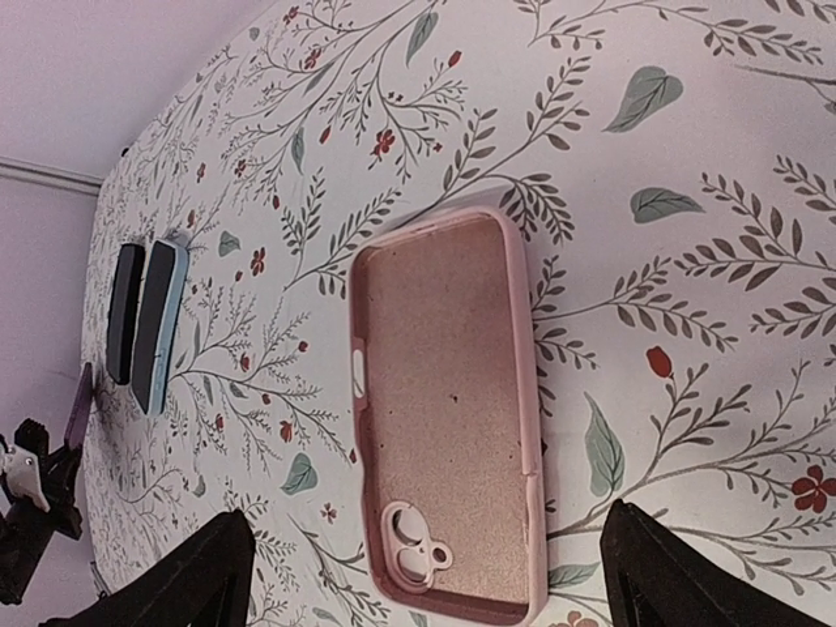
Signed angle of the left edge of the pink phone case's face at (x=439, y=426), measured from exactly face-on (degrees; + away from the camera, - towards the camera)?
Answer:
34
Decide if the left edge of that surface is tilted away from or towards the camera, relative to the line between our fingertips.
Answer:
away from the camera
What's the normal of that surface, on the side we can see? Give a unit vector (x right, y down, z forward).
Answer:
x=-0.60, y=-0.08, z=-0.80
